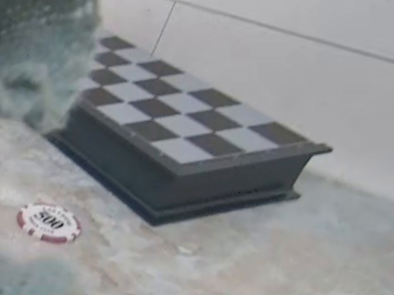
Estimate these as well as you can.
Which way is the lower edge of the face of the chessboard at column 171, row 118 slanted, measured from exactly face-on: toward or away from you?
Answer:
toward me
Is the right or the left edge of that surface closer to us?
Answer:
the left edge
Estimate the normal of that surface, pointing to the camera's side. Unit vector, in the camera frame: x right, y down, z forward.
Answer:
x=0.35, y=-0.84, z=-0.41
